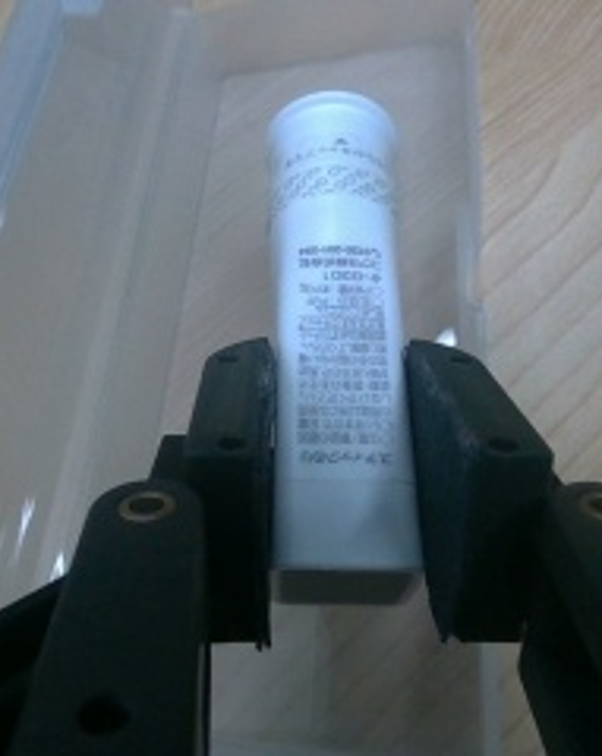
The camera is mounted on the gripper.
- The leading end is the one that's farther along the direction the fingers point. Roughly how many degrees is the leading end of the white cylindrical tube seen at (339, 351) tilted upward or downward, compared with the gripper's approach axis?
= 50° up.
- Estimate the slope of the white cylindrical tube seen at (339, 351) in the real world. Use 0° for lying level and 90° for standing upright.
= 4°.
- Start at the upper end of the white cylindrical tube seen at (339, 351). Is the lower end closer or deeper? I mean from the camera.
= Closer.
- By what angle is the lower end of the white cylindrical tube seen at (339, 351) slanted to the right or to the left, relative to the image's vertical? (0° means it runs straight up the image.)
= 2° right.
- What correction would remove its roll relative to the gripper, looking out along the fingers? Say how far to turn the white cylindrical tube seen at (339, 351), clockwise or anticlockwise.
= 0°.
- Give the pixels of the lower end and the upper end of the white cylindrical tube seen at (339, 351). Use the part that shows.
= (348, 603) and (328, 92)
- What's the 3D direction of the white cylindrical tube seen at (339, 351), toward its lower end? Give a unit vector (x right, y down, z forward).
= x=0.01, y=0.92, z=-0.39
